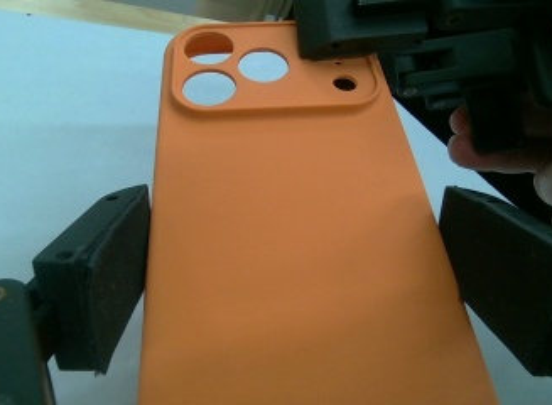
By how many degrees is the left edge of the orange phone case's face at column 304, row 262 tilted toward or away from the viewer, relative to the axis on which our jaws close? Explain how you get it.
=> Normal (right, down, forward): (0.07, -0.47, -0.88)
Line between the fingertips: (1.00, 0.00, 0.05)
Result: 1° toward.
